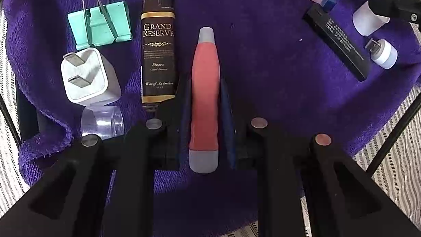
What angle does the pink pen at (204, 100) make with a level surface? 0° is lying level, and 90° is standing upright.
2°
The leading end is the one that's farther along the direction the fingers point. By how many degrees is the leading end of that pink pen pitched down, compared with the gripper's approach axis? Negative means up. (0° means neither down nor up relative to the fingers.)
-46
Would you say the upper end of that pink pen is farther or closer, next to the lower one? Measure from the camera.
farther
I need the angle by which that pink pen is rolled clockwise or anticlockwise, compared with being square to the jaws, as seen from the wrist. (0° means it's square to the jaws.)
2° clockwise
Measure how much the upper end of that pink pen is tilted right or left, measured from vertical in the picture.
2° right
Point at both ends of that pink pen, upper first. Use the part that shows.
(206, 27) and (202, 173)
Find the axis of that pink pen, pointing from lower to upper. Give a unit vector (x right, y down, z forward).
x=0.02, y=-1.00, z=0.08
